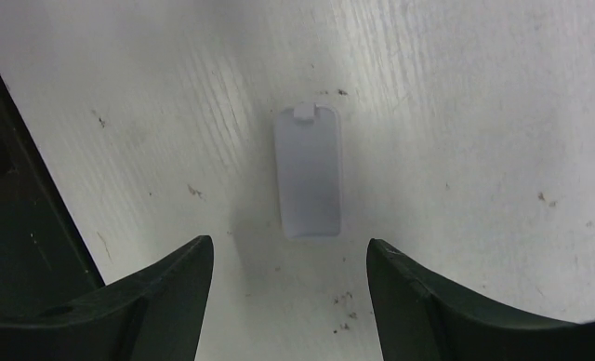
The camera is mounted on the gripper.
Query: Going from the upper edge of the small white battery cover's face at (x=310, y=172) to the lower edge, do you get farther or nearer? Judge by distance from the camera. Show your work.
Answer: Normal (right, down, forward): [-0.08, 0.25, -0.96]
Result: Farther
